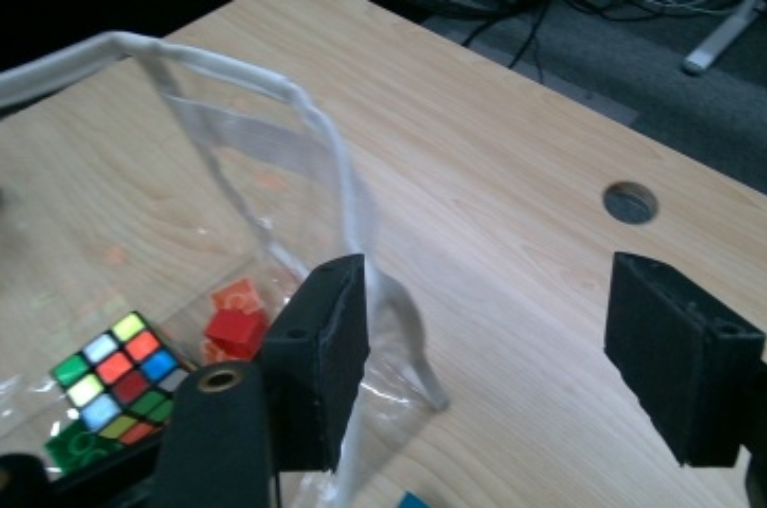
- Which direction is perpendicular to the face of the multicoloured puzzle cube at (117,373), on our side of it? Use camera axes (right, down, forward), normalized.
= [-0.12, -0.53, -0.84]
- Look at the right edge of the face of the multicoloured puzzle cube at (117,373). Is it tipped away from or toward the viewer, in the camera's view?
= Toward.
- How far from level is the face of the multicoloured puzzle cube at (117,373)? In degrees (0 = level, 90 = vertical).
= 0°.
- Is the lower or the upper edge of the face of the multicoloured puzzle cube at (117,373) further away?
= Upper.
